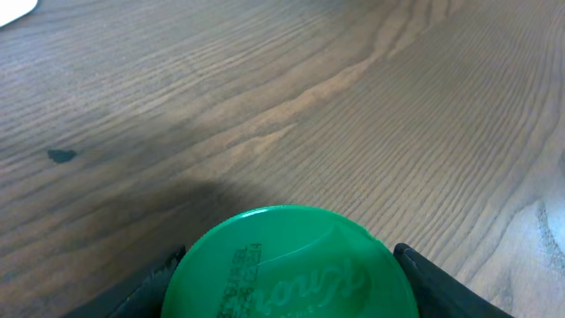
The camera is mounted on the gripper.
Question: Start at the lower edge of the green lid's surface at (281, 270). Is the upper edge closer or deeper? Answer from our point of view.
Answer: Deeper

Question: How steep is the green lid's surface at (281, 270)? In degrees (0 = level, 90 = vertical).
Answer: 11 degrees

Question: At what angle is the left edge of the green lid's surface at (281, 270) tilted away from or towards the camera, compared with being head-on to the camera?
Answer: 0 degrees

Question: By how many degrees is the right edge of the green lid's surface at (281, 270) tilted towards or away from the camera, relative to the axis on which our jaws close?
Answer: 0 degrees

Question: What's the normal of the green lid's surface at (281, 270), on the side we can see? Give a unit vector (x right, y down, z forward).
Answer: (0.00, -0.57, -0.82)

